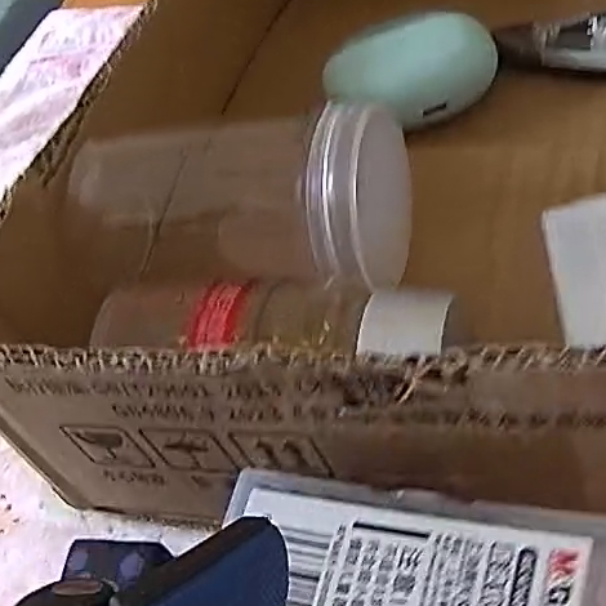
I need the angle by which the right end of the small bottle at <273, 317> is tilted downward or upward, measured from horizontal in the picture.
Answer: down by 2 degrees
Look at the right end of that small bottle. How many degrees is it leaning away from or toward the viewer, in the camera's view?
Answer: toward by 22 degrees
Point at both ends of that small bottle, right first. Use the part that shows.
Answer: <457, 324> and <91, 311>
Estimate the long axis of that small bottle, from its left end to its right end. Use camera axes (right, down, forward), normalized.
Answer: [0.94, 0.03, -0.34]
